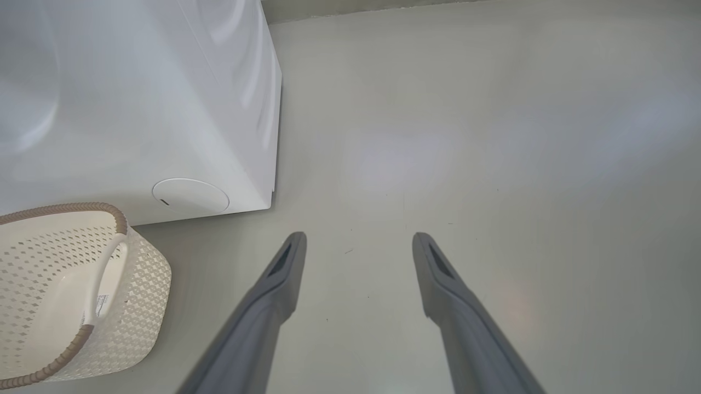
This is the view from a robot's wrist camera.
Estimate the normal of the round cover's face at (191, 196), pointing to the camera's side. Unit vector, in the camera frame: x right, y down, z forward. (0.11, 0.84, -0.53)
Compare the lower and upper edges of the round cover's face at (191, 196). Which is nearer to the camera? upper
